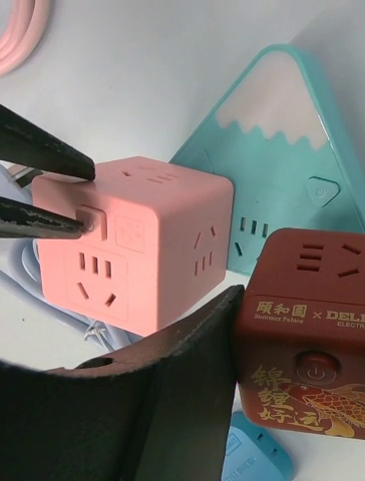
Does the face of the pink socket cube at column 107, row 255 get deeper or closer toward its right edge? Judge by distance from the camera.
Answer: Closer.
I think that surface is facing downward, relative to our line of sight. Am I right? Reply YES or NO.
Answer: YES
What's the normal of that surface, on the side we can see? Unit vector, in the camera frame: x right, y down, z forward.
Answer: [-0.52, 0.29, -0.80]
